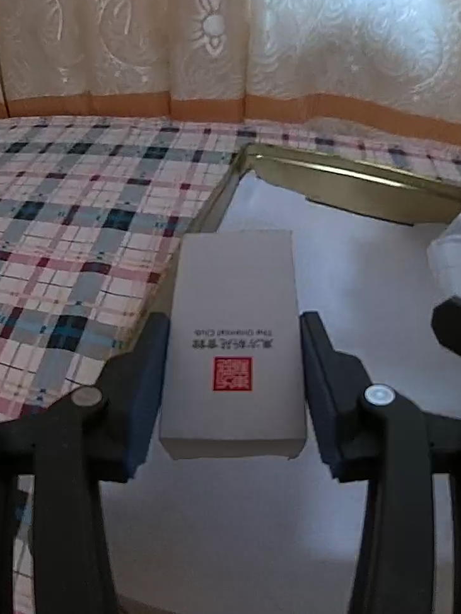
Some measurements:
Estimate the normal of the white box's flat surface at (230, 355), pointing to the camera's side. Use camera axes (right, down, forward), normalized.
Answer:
[-0.05, -0.51, -0.86]
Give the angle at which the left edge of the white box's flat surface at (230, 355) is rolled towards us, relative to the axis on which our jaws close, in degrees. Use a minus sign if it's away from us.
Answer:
-4
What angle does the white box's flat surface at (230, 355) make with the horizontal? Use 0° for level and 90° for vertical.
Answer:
10°
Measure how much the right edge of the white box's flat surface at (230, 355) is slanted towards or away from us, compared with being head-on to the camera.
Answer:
3° towards us
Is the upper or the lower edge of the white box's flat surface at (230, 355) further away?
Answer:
The upper edge
